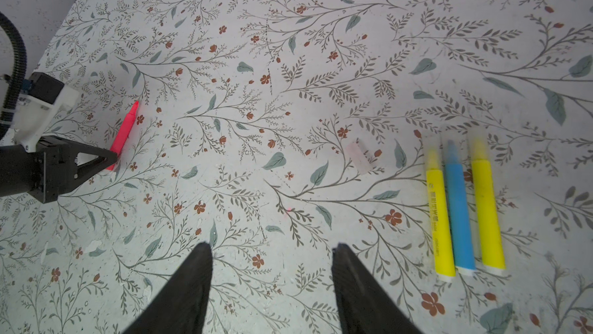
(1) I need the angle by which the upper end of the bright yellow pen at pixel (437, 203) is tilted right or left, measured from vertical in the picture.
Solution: left by 7°
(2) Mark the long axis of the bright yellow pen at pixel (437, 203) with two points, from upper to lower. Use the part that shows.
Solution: (429, 135) and (446, 281)
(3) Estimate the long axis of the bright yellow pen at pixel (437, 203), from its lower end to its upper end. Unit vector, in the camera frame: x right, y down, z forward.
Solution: [0.10, -0.97, 0.21]
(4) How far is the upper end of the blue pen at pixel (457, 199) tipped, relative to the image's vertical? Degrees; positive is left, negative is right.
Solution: 6
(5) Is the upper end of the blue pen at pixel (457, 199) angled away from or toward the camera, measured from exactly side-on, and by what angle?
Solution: away by 9°
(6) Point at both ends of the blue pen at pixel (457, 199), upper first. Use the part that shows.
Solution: (450, 131) and (465, 275)
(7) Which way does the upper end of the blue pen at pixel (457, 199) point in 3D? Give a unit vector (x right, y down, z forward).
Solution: [0.13, -0.97, 0.20]
